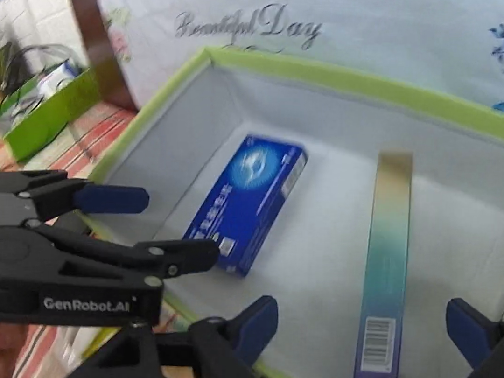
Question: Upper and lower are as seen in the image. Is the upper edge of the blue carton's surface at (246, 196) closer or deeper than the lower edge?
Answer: deeper

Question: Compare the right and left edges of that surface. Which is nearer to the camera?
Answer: right

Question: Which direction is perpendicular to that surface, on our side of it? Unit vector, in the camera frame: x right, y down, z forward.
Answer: [-0.35, -0.53, -0.78]

